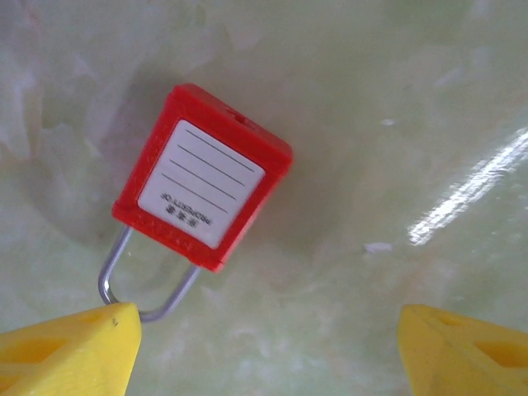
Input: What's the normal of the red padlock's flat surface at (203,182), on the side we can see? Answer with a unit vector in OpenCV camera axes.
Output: [-0.04, 0.34, -0.94]
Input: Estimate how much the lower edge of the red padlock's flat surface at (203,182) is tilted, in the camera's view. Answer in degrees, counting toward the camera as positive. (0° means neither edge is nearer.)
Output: -18
